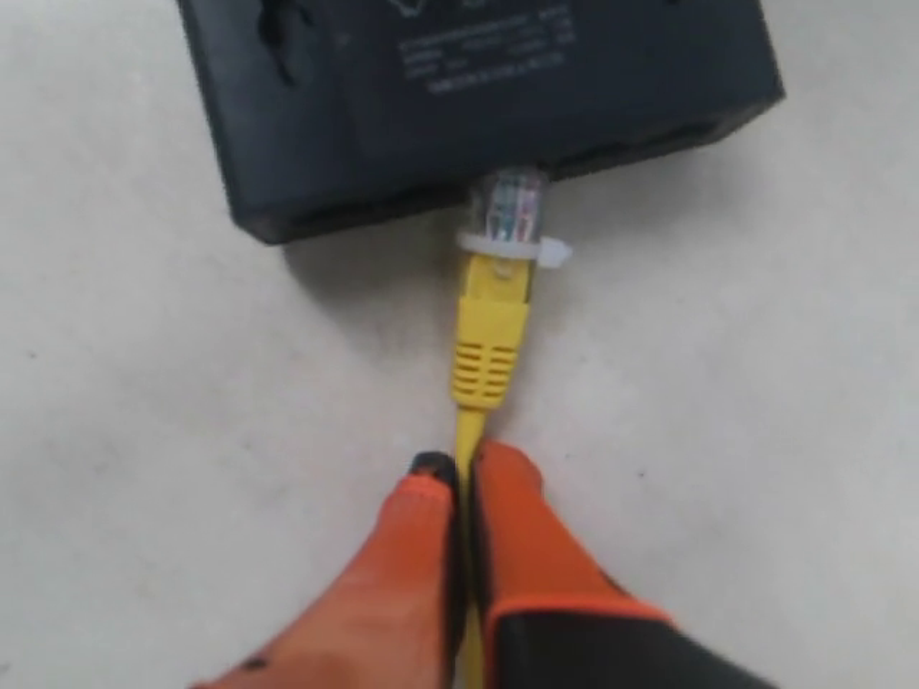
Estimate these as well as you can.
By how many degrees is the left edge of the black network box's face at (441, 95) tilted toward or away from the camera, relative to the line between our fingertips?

toward by 4°

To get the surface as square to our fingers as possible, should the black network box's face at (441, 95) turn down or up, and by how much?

turn it down by 19°

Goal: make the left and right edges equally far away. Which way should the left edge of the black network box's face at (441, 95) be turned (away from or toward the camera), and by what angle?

turn it away from the camera by 4°

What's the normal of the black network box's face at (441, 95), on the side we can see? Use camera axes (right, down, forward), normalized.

x=0.09, y=0.06, z=-0.99

